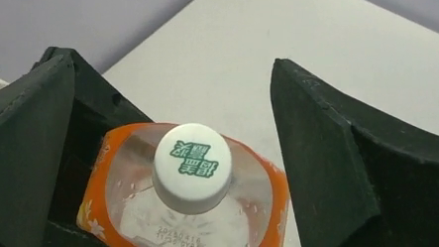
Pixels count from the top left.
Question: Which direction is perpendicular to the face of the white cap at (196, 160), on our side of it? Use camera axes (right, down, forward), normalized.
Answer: (-0.03, -0.38, -0.93)

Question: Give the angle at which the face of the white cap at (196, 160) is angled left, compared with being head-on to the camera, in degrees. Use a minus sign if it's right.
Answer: 4

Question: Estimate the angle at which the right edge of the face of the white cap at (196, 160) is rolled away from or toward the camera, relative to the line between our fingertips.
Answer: toward the camera by 6°

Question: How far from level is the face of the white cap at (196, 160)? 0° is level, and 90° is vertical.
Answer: 9°

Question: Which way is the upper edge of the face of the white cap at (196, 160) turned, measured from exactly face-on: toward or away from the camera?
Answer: away from the camera

